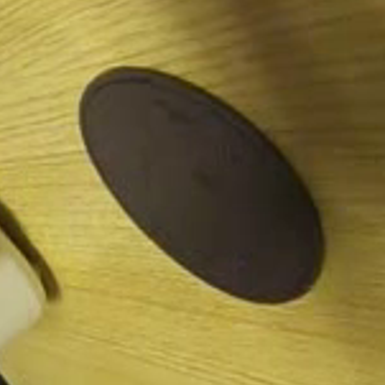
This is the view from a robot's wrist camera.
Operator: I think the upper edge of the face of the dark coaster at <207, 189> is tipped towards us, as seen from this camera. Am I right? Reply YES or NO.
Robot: YES
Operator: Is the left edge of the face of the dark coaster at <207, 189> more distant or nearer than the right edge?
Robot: More distant.
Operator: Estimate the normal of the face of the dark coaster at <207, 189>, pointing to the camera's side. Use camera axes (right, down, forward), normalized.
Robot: (-0.53, 0.61, -0.59)
